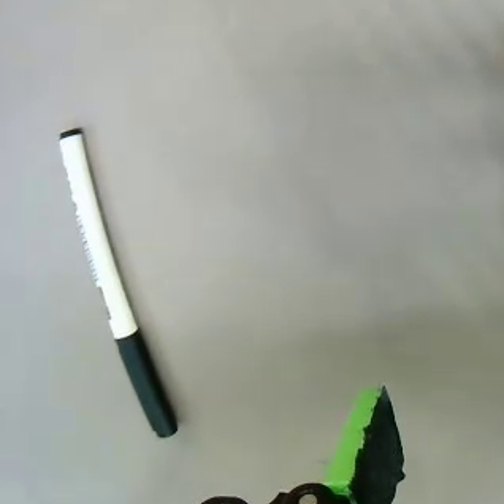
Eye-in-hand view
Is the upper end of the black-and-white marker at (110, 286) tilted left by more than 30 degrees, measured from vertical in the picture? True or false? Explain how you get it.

Ends: upper (69, 130); lower (169, 435)
Result: False

